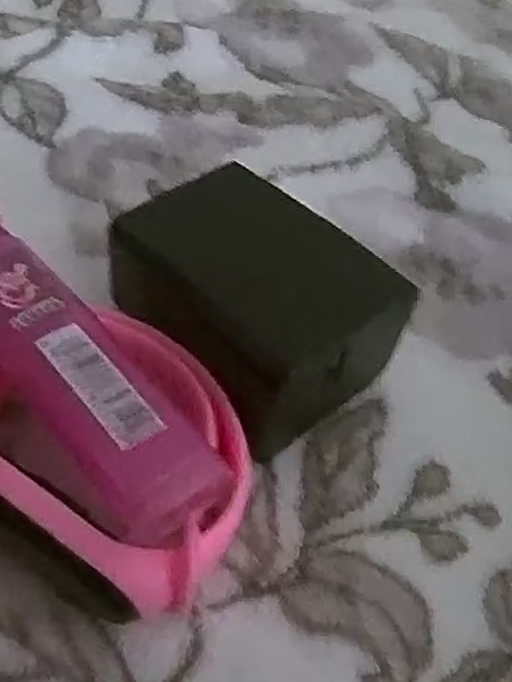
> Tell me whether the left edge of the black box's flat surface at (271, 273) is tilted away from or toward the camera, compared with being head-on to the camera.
toward the camera
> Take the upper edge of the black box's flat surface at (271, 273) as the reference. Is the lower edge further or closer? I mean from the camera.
closer
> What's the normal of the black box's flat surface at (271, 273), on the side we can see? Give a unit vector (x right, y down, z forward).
(0.13, -0.64, -0.76)
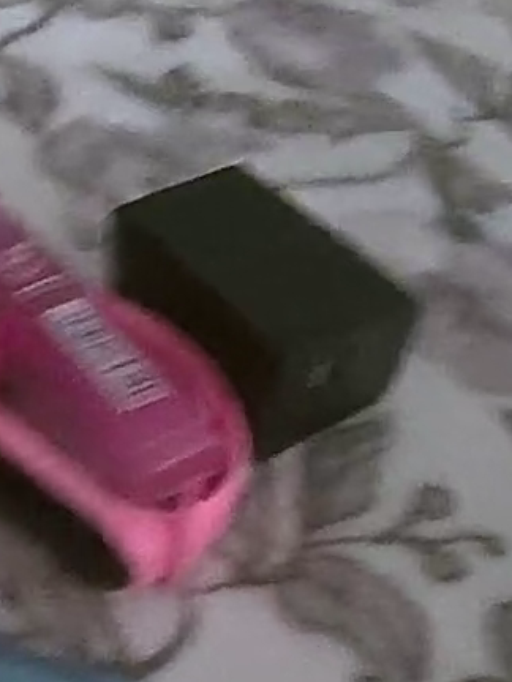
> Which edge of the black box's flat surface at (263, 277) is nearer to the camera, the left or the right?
the left edge
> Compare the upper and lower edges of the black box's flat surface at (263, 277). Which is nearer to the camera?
the lower edge
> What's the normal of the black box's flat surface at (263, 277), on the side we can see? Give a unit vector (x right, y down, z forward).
(0.17, -0.70, -0.69)
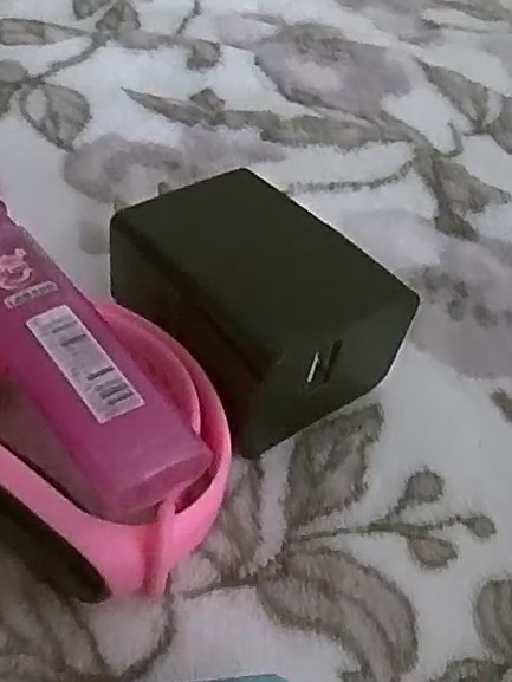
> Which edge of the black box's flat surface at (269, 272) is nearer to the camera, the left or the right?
the left edge
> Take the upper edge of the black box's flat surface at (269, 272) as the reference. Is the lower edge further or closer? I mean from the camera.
closer
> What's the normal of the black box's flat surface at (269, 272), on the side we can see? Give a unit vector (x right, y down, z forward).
(0.14, -0.68, -0.72)
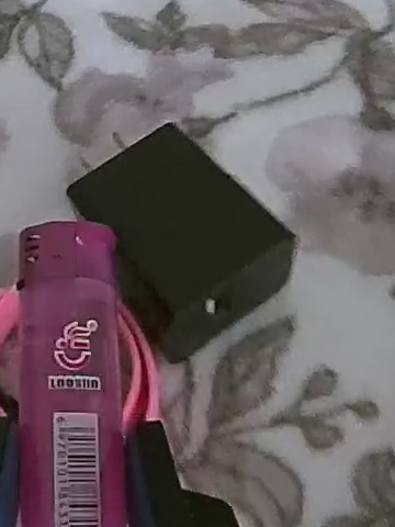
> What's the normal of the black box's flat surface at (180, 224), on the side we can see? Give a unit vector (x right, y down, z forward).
(-0.05, -0.48, -0.87)
